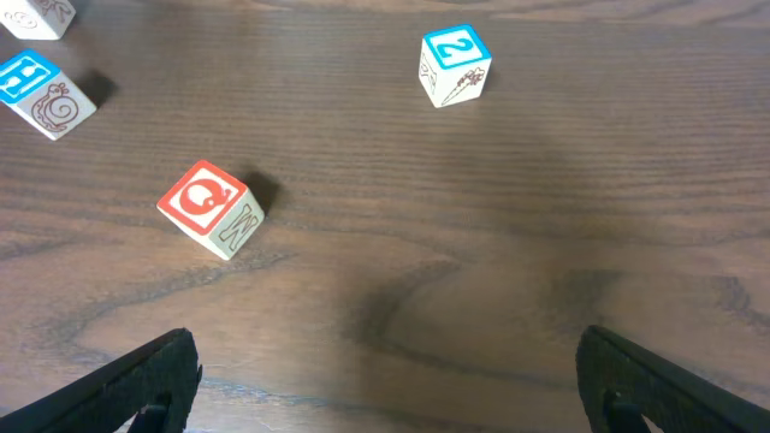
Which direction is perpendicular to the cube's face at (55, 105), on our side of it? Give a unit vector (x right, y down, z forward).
x=0.82, y=0.52, z=-0.24
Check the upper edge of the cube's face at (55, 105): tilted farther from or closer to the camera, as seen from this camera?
closer
